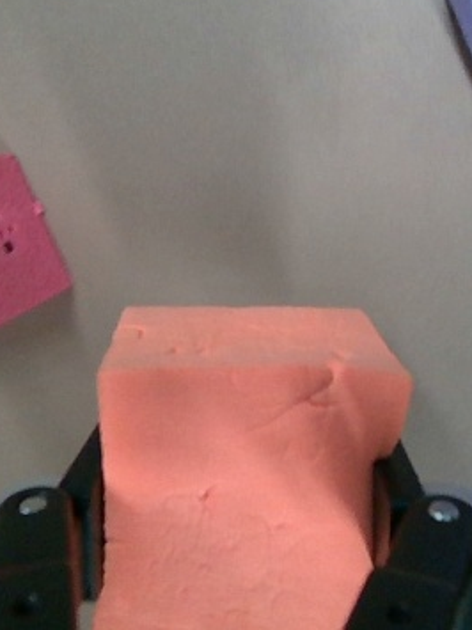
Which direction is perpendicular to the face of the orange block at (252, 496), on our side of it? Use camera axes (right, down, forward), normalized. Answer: [-0.01, 0.19, -0.98]
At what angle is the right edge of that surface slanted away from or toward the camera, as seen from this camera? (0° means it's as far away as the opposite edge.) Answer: 1° away.
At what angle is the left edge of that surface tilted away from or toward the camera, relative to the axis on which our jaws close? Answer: 5° toward.
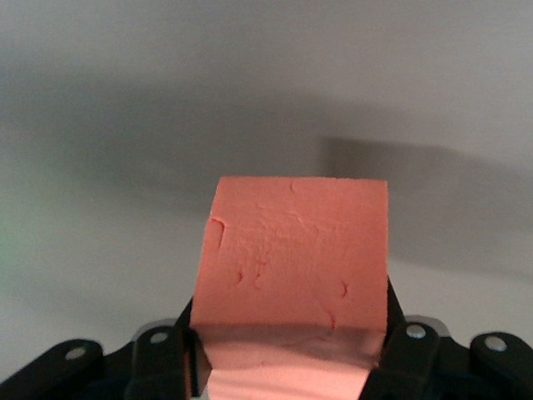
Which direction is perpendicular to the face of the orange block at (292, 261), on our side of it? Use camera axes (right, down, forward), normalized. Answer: [-0.13, -0.56, -0.82]
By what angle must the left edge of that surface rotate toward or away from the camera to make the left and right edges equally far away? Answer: Turn it 5° toward the camera.
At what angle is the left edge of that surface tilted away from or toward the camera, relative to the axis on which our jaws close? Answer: 1° away.
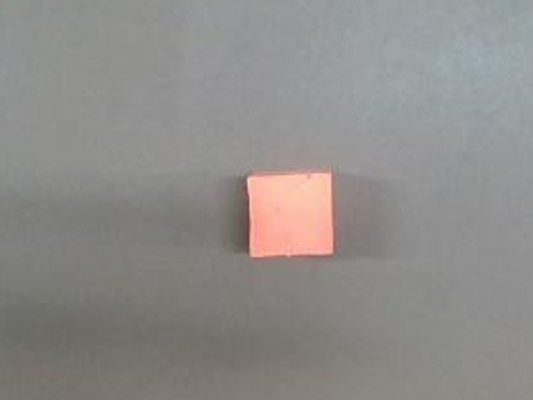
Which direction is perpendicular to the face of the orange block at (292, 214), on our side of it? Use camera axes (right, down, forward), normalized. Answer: [-0.11, 0.07, -0.99]
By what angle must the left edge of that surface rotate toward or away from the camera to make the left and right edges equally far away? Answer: Turn it 5° toward the camera.
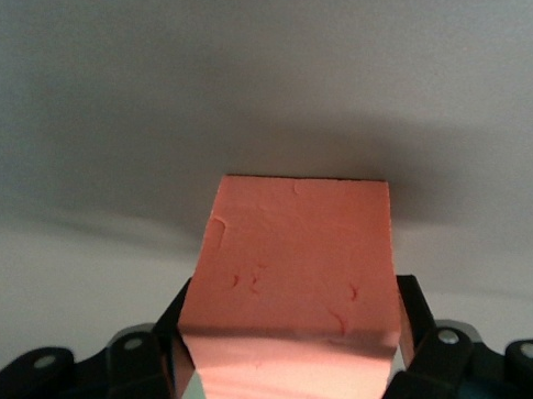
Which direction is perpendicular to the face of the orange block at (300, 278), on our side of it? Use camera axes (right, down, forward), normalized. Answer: [-0.10, -0.69, -0.72]
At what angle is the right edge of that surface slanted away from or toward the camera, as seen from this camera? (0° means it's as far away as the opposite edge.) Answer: 3° toward.
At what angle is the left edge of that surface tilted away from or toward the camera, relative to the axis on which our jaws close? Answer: 0°.
